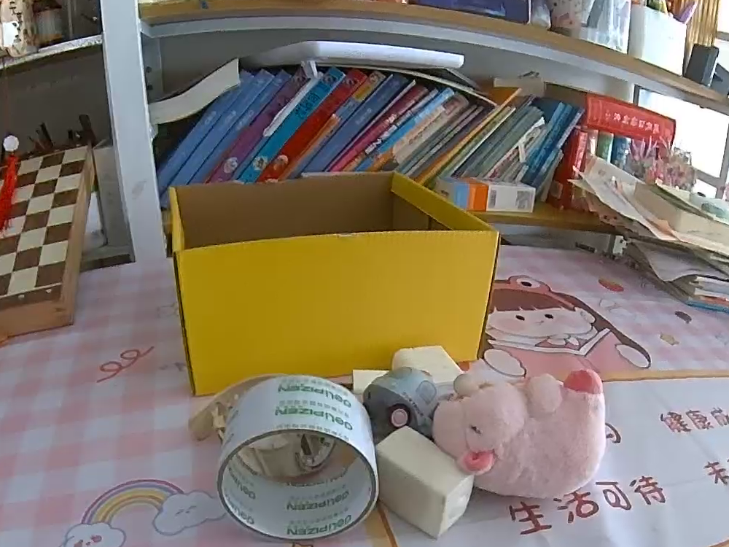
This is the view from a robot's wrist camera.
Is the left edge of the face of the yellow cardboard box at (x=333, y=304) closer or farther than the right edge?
closer

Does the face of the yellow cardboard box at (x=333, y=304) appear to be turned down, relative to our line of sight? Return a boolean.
true

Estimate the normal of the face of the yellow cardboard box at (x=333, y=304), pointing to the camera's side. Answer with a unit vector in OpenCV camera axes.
x=0.32, y=0.39, z=-0.86

